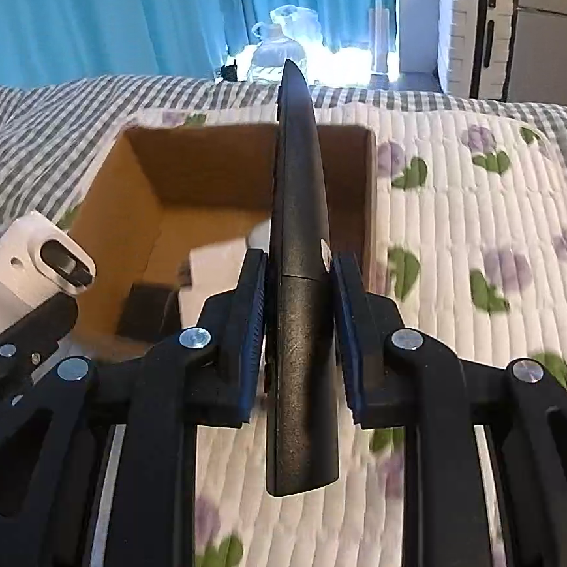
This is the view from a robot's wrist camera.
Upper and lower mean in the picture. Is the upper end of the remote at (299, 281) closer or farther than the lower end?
Farther
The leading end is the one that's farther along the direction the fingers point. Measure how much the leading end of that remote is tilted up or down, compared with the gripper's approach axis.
Up by 30°
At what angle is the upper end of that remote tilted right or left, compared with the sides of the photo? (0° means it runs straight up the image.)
Left by 1°
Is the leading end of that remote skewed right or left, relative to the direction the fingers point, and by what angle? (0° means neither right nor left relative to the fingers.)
Left by 1°
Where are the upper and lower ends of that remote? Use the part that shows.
(295, 61) and (304, 496)
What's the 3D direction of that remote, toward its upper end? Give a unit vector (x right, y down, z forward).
x=0.00, y=-0.89, z=0.45
